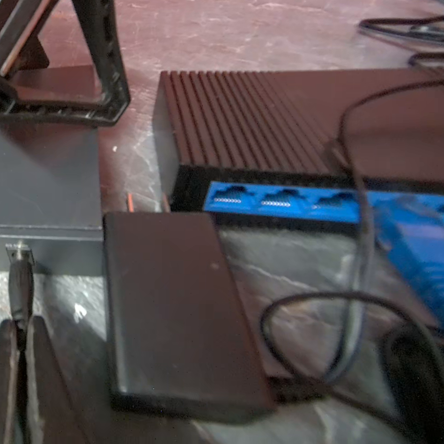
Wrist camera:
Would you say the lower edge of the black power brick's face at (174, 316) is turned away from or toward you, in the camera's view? toward
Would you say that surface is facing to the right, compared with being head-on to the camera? yes
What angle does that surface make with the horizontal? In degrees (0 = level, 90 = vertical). 1°
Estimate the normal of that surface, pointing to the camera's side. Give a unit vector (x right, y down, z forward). (0.29, -0.56, -0.78)
